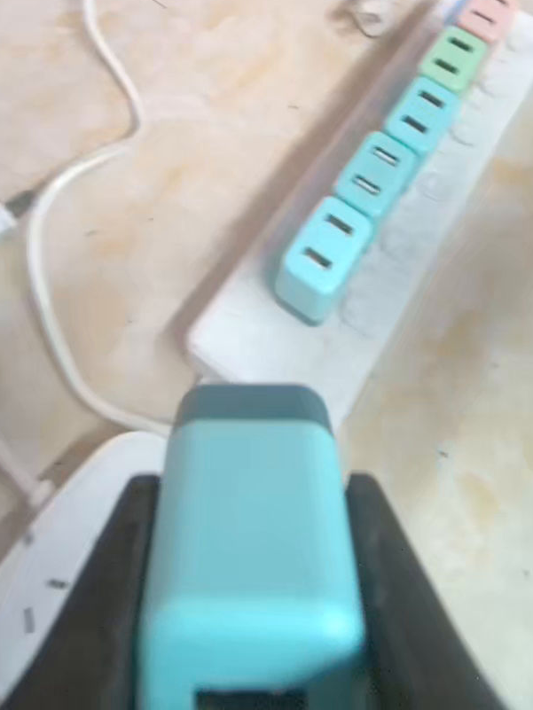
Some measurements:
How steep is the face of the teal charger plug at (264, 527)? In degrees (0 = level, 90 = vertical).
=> 39°
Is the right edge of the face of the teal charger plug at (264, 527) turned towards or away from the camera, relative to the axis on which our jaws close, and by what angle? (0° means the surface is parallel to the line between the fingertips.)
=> Away by 1°
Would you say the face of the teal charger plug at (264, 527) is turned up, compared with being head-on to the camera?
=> Yes
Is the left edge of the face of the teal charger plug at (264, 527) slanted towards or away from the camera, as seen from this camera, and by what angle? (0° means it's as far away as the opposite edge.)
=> Towards by 2°
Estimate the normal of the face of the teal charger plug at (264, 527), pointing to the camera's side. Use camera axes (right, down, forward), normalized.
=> x=0.03, y=-0.83, z=-0.55
